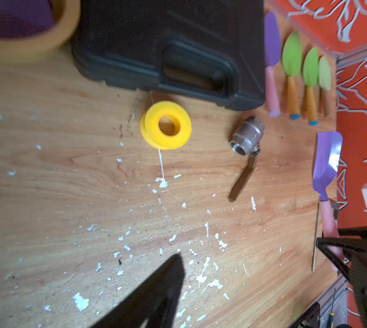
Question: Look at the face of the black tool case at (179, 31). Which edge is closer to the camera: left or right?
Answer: Left

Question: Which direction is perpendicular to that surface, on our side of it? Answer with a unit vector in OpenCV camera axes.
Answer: [0.35, 0.01, -0.94]

